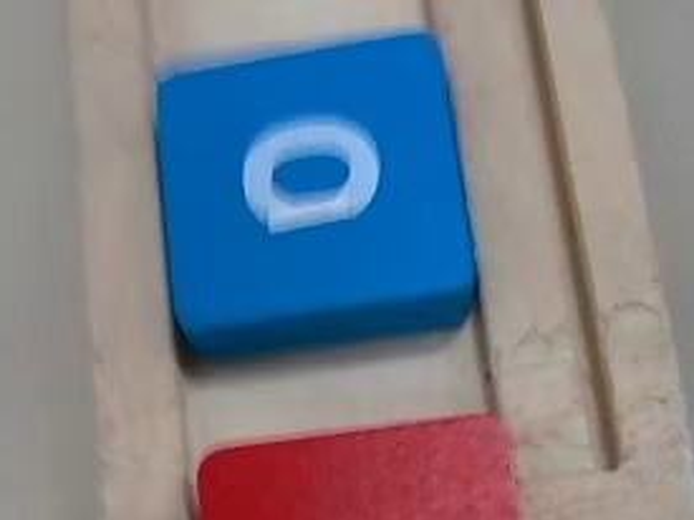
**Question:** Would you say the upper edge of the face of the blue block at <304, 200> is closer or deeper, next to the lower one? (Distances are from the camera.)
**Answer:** Deeper.

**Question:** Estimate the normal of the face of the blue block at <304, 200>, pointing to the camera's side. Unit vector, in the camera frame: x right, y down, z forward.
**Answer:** x=-0.09, y=-0.46, z=-0.88

